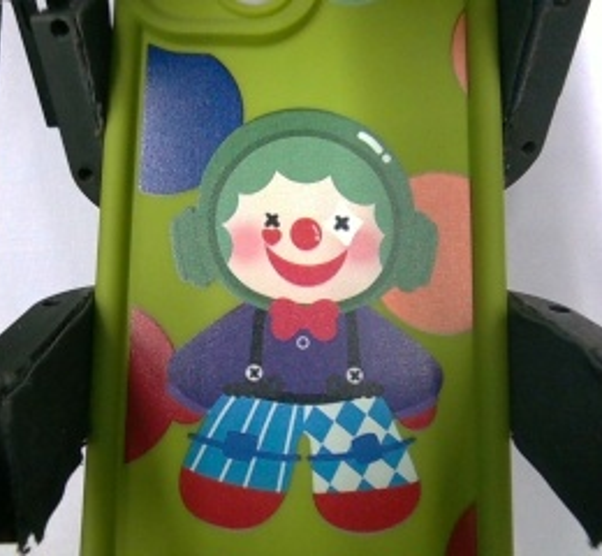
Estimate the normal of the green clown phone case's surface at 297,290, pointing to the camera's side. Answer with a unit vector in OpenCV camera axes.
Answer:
(0.12, -0.15, -0.98)
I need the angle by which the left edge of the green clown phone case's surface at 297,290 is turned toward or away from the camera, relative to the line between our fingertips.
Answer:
0°
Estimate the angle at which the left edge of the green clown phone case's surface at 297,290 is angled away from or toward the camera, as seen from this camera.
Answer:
toward by 6°
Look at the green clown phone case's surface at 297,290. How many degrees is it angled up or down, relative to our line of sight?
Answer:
up by 7°
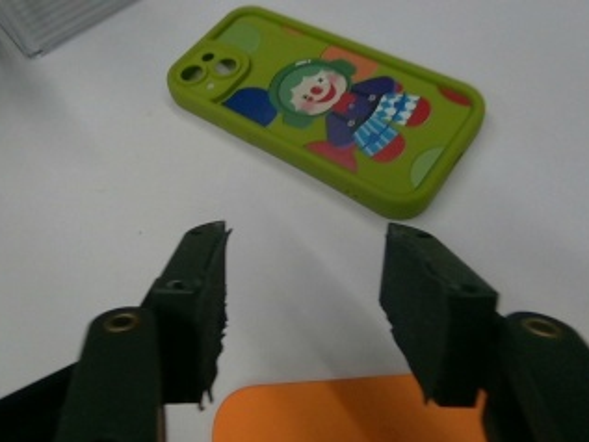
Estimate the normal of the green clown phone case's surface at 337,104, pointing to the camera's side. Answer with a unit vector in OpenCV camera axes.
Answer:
(-0.09, -0.45, -0.89)
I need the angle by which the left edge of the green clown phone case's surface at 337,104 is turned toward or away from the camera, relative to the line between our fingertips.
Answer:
away by 9°
